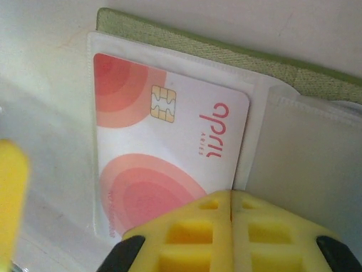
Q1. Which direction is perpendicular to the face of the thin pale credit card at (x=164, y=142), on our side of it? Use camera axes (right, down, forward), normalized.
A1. (-0.55, 0.41, -0.72)

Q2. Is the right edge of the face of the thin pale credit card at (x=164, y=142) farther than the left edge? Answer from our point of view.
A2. nope

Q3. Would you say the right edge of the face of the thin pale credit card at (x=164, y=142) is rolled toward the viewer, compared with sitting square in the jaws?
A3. yep

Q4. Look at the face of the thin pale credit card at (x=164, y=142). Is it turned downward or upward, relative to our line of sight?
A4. downward

